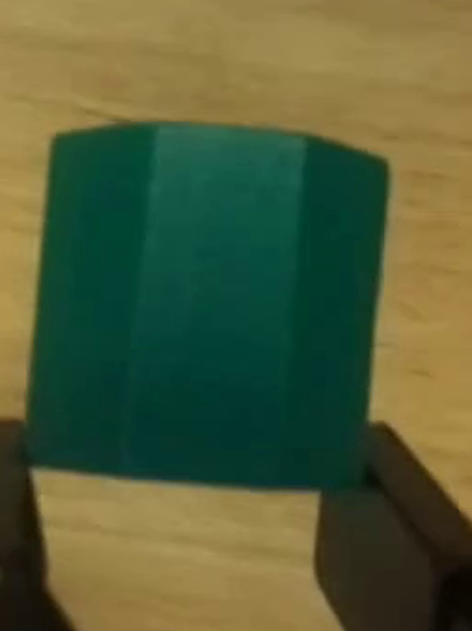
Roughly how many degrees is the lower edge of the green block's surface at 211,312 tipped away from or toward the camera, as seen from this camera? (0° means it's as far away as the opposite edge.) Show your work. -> Normal (right, down, forward): x=0.18, y=0.06, z=-0.98
Result: 3 degrees away from the camera
